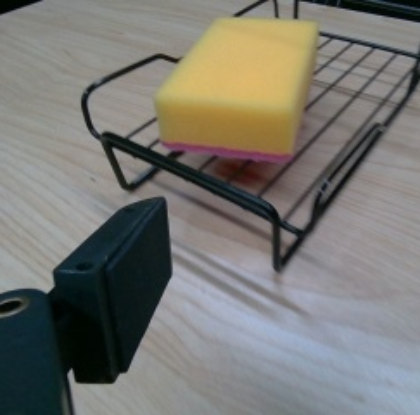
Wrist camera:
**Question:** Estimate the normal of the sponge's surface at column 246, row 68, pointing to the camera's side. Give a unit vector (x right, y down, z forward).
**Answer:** (-0.13, -0.69, -0.71)

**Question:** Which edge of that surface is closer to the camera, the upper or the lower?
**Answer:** The lower edge

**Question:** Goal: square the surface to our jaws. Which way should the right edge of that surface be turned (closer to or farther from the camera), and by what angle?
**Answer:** Turn it 1 deg farther from the camera

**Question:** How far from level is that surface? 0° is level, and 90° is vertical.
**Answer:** 1 deg

